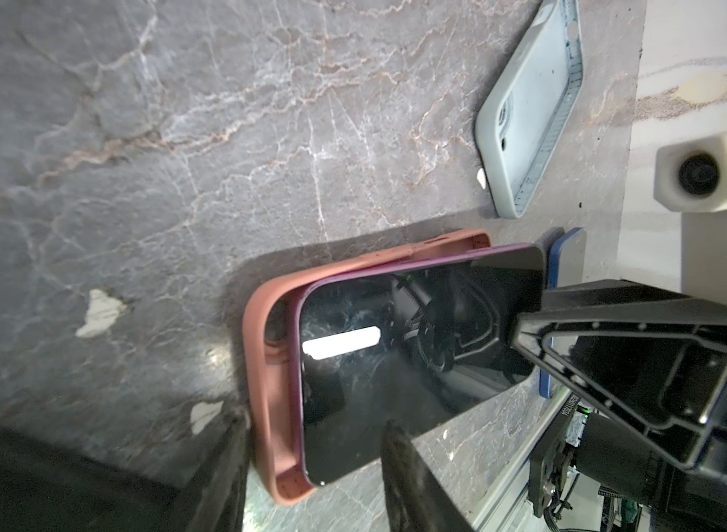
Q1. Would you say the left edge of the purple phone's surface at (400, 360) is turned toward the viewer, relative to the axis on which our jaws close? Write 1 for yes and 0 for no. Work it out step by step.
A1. Normal (right, down, forward): x=0.62, y=0.14, z=-0.77
Line between the fingertips: x=0.98, y=0.00, z=0.19
Result: 1

